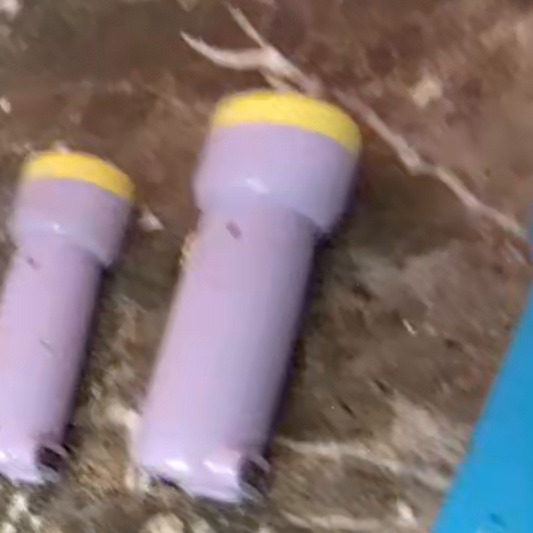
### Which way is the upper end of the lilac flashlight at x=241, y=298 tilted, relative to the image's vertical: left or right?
right

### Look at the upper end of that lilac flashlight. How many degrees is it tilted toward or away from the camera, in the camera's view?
14 deg away

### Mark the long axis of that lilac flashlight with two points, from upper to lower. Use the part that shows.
x=295, y=93 and x=189, y=493

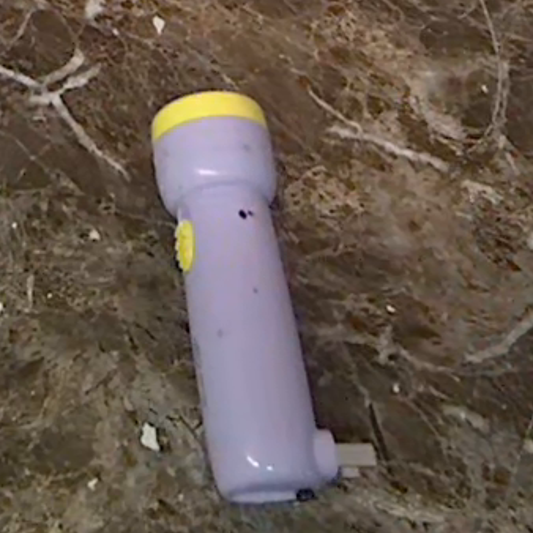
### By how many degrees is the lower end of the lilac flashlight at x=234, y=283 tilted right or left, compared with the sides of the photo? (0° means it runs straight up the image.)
9 deg right

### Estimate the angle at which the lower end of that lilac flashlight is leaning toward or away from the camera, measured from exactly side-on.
18 deg toward

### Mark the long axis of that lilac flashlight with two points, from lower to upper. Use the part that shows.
x=271, y=503 and x=202, y=92

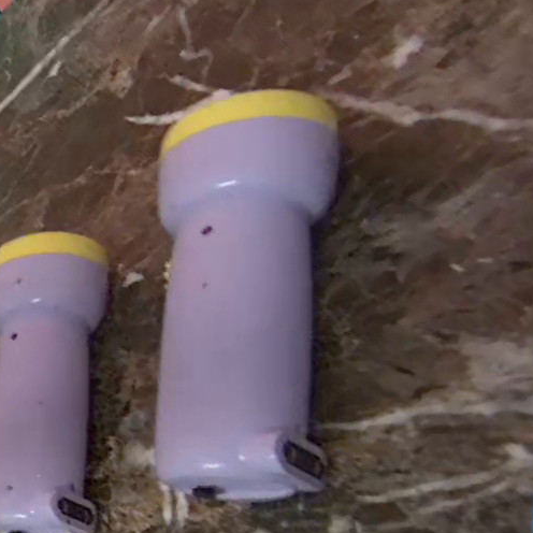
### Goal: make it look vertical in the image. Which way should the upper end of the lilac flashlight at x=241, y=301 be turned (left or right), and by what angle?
turn it 5 deg left

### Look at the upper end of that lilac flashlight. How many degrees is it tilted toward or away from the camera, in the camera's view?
24 deg away

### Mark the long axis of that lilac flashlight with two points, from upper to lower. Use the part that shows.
x=258, y=91 and x=224, y=499

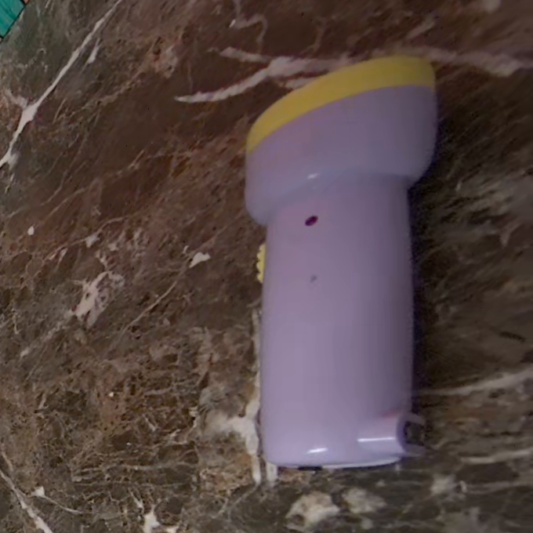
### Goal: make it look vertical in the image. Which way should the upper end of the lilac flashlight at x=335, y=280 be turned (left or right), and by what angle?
turn it 1 deg left

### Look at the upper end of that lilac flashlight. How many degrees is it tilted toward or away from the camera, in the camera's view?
14 deg away

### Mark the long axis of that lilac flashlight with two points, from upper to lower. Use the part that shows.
x=339, y=69 and x=332, y=466

